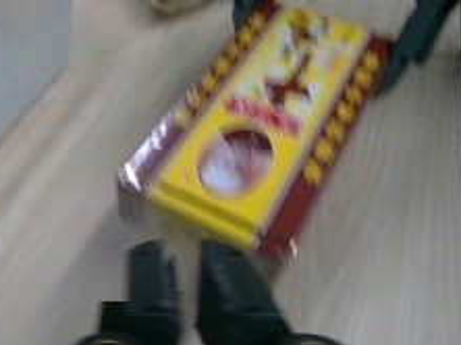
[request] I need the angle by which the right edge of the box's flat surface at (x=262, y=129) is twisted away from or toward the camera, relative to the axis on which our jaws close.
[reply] 0°.
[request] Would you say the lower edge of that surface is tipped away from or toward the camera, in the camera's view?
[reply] Toward the camera.
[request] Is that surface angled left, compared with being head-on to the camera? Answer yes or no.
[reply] No.
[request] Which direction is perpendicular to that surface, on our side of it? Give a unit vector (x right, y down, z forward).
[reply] x=0.16, y=-0.63, z=-0.76
